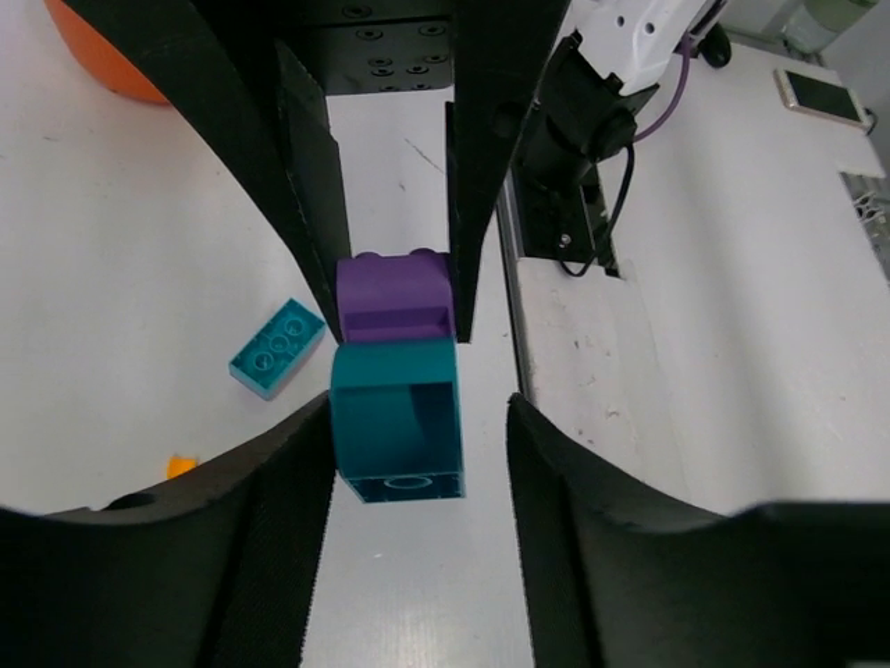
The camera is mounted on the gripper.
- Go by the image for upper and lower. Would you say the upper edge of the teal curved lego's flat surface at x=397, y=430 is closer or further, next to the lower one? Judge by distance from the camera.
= Closer.
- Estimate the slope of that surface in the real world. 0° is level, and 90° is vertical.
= 39 deg.
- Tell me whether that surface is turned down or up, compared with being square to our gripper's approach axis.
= Up.
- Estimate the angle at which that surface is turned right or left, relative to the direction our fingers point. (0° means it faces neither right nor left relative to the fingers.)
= Right by 2 deg.
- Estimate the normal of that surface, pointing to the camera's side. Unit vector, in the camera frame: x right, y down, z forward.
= [0.01, 0.21, -0.98]
